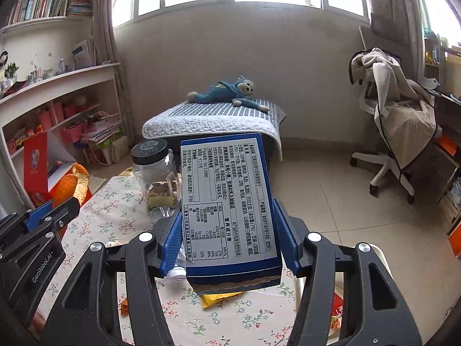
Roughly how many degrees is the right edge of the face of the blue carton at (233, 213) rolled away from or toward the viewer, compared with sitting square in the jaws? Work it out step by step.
Normal (right, down, forward): [-0.02, -0.34, -0.94]
Line between the fingertips: [1.00, 0.00, 0.00]
Result: 1 degree toward the viewer
